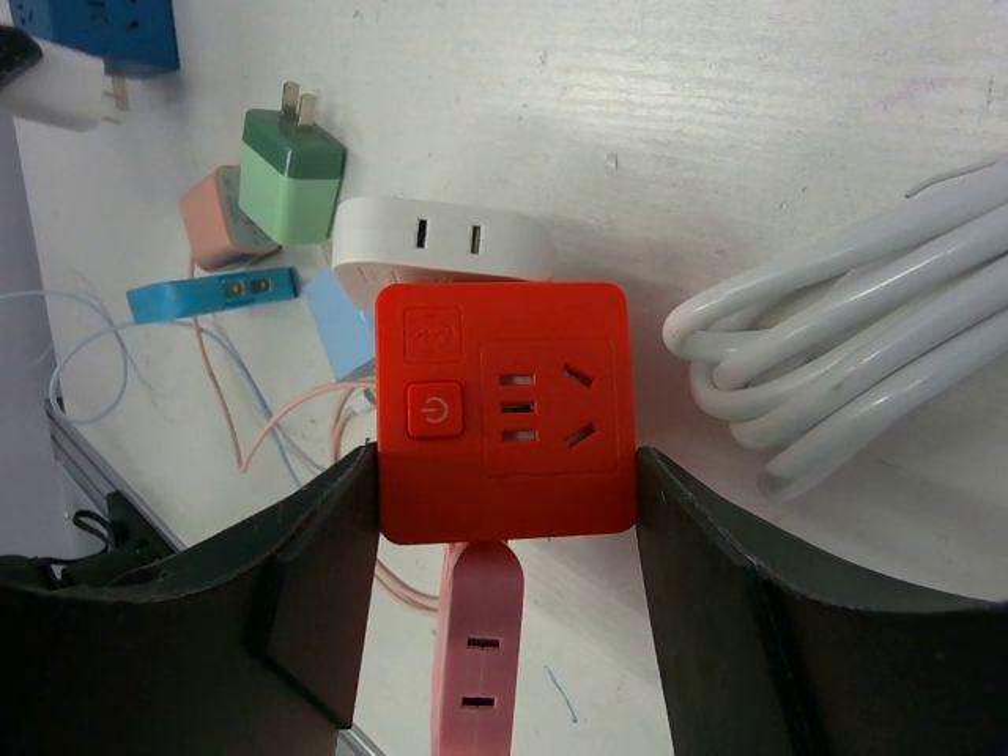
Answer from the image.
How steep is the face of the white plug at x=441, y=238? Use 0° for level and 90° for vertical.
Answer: 49°
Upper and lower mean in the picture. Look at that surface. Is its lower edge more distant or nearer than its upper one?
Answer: nearer
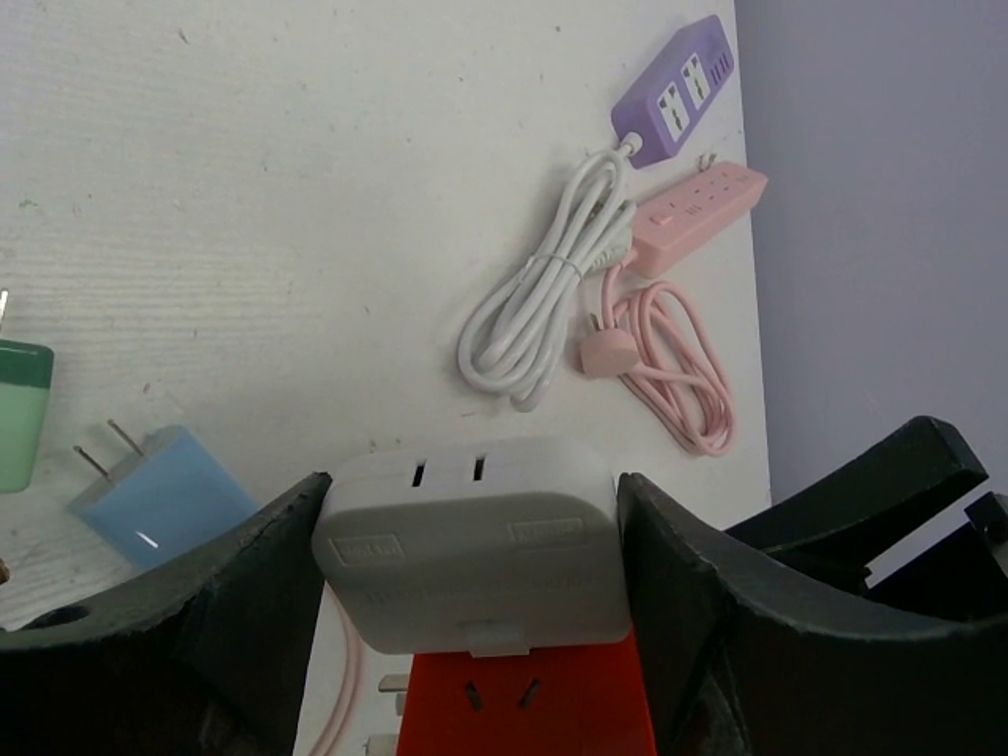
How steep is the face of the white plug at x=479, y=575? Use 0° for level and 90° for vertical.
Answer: 56°
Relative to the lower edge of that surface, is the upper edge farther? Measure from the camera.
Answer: no
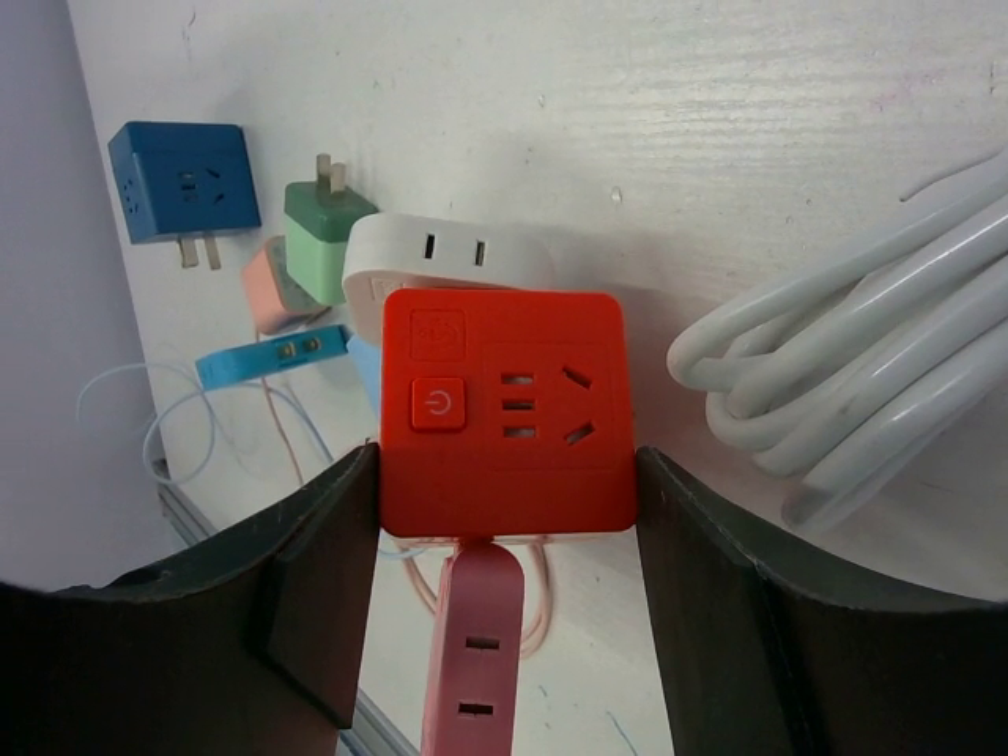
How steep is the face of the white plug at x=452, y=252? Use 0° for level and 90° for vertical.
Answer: 60°
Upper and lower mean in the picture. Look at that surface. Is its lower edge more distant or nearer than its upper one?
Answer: nearer
